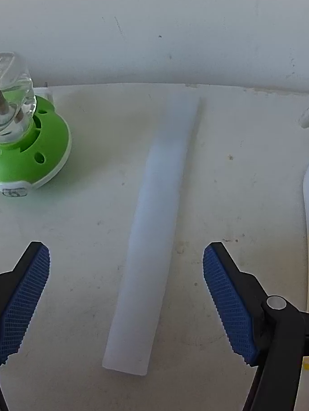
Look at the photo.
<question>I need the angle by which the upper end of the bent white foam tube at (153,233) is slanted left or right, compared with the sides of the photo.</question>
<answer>11° right</answer>
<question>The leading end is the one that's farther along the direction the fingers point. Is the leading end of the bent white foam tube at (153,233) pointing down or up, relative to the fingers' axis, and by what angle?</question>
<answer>45° up</answer>
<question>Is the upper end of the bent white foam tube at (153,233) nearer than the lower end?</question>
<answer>No</answer>
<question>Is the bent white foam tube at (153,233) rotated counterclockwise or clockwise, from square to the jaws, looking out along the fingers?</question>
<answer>Clockwise</answer>
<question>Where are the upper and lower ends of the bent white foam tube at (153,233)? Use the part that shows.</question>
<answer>(177,92) and (122,372)</answer>
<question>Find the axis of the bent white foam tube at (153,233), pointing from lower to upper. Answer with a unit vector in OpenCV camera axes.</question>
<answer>[0.17, -0.89, 0.43]</answer>
